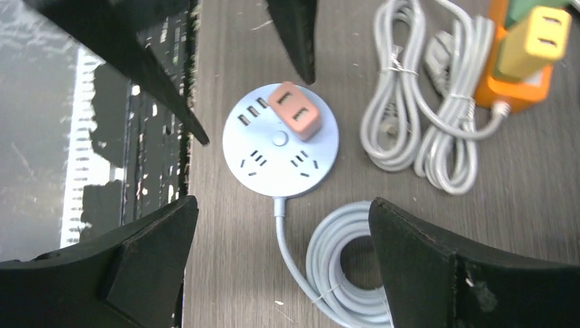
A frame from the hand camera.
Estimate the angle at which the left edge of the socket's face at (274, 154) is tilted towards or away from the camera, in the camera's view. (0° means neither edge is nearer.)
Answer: 7° away
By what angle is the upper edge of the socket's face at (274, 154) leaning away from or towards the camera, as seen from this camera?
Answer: 11° away
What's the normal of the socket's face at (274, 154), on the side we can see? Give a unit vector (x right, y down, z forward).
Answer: [-0.07, -0.16, -0.98]
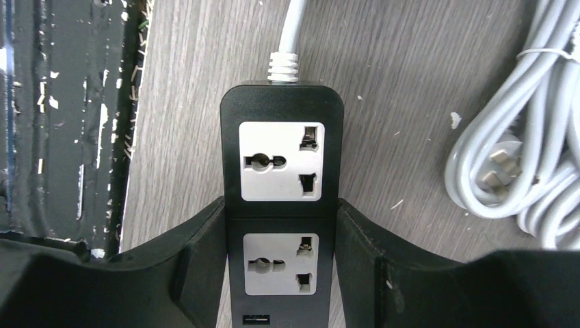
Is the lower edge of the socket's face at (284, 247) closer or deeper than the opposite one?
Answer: Deeper
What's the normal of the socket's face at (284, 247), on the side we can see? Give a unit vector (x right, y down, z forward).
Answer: [0.05, 0.30, -0.95]
